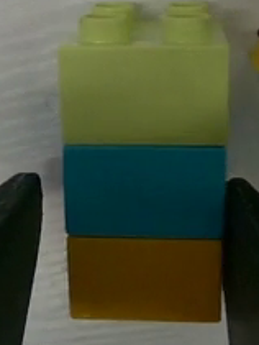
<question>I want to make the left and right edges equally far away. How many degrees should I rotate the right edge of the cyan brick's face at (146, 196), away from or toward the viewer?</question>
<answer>turn it away from the viewer by 4 deg</answer>
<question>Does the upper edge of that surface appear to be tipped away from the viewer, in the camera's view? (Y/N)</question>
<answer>N</answer>
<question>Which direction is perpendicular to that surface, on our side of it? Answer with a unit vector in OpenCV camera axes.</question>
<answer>[-0.09, 0.36, -0.93]</answer>
